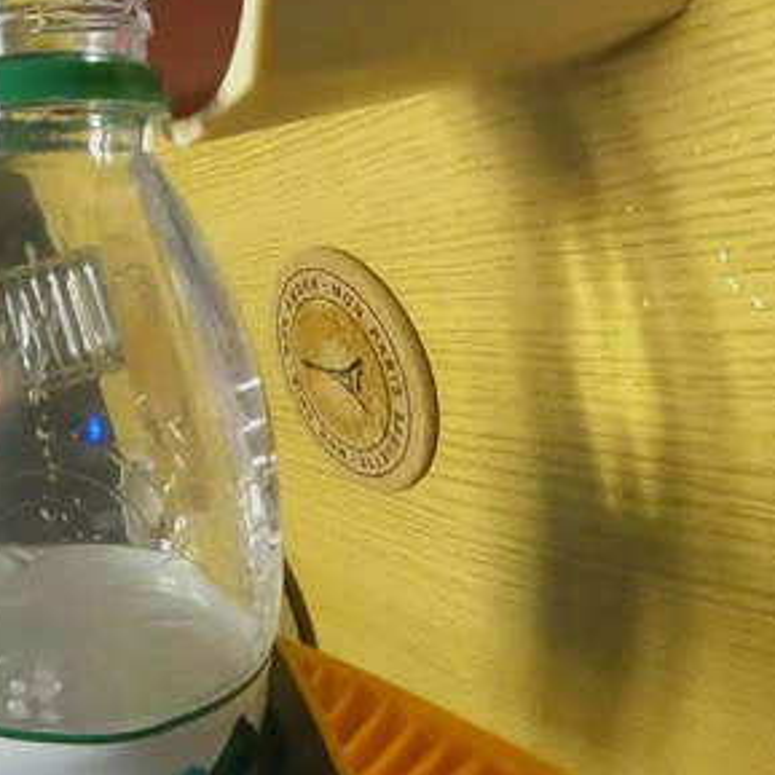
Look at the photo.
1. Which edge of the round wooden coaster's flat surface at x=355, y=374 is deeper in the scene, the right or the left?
The left edge.
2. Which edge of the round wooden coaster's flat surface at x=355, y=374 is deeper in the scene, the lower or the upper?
The lower edge.
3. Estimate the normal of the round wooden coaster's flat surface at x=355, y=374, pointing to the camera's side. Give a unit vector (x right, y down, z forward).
[-0.80, 0.25, -0.55]
